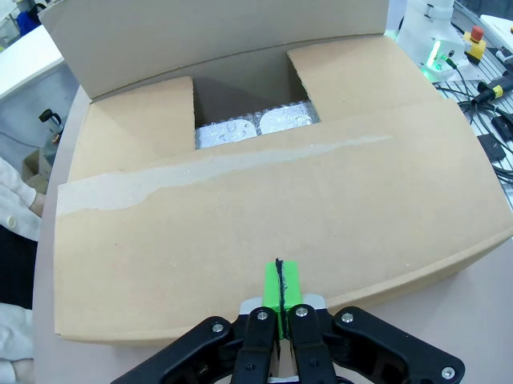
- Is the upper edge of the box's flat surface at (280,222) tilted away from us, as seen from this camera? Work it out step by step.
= Normal (right, down, forward): x=-0.10, y=-0.43, z=-0.90
Result: Yes
